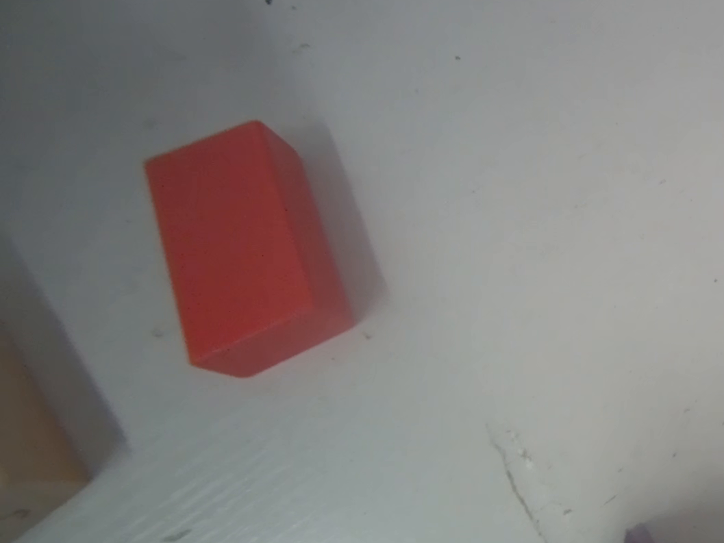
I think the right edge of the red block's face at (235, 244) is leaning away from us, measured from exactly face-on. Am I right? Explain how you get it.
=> Normal (right, down, forward): (-0.43, -0.36, -0.83)
Result: Nope
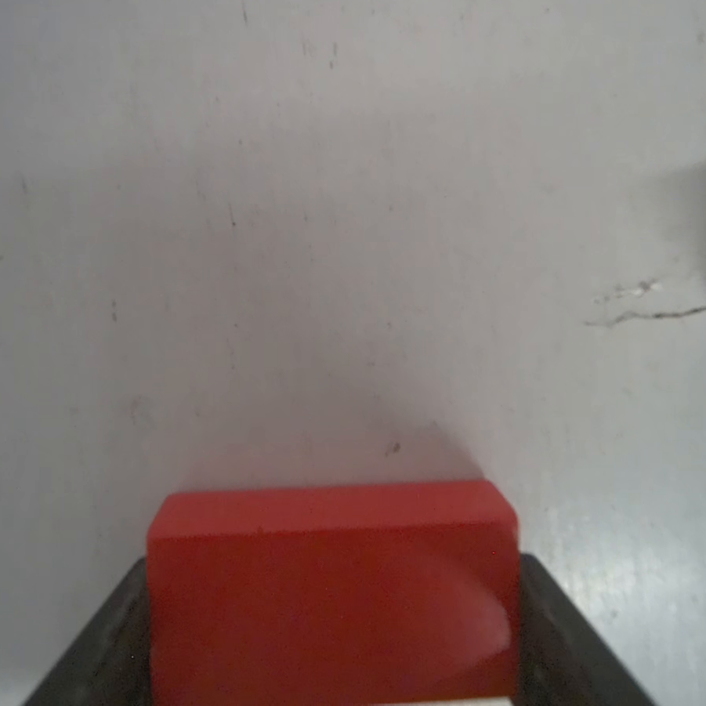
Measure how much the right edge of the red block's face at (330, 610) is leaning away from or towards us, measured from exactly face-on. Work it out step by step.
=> Normal (right, down, forward): (0.12, 0.10, -0.99)
Result: 4° away from us
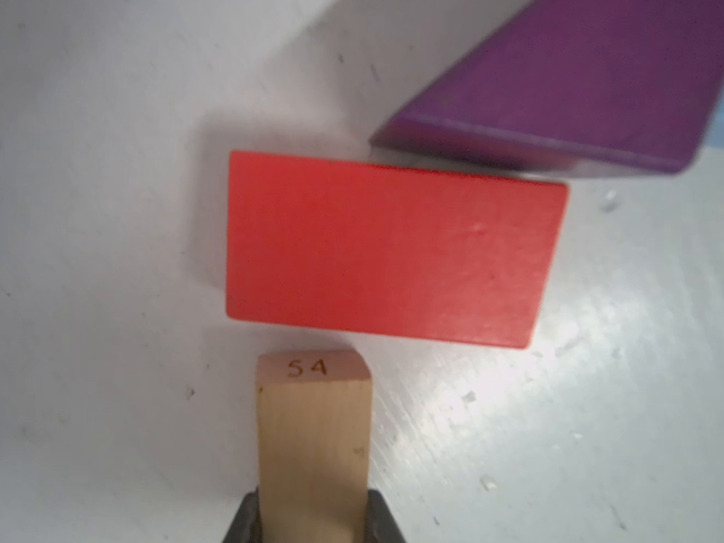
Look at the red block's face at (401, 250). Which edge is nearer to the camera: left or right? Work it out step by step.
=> Normal (right, down, forward): (0.14, 0.24, -0.96)
Result: The left edge
